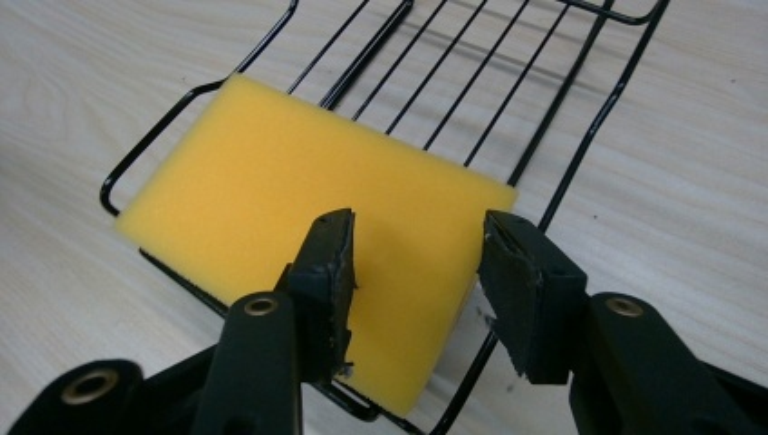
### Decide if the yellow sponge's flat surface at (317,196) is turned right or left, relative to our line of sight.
left

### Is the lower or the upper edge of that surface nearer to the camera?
lower

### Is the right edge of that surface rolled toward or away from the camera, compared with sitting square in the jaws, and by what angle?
5° toward

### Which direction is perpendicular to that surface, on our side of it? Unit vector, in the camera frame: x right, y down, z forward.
x=-0.08, y=-0.32, z=-0.94

